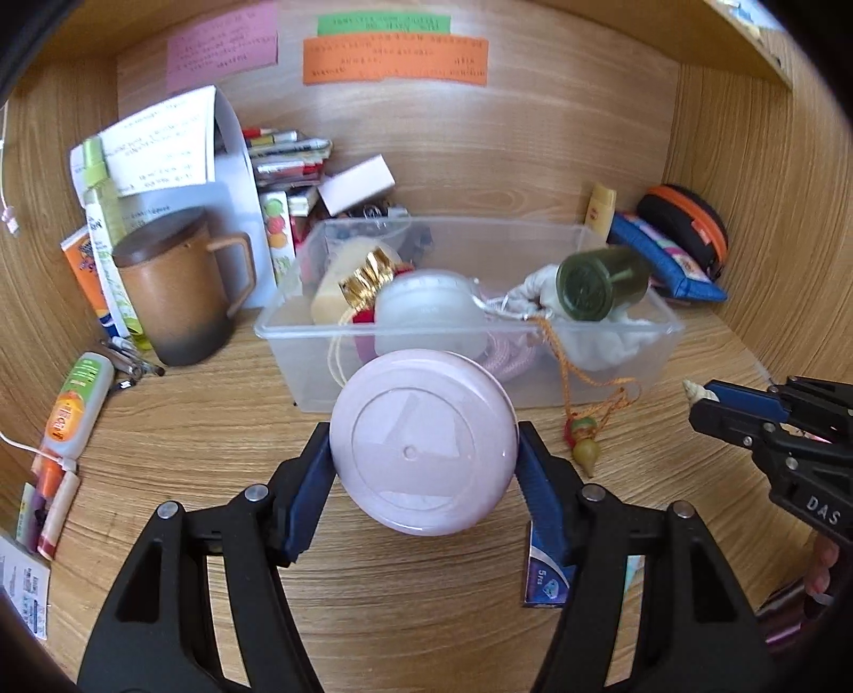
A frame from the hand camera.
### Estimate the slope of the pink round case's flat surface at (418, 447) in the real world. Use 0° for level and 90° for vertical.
49 degrees

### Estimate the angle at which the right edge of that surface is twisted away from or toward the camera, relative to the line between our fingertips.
15 degrees toward the camera

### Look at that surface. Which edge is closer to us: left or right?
the right edge

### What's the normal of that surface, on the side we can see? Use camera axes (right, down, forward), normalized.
(-0.25, -0.03, -0.97)

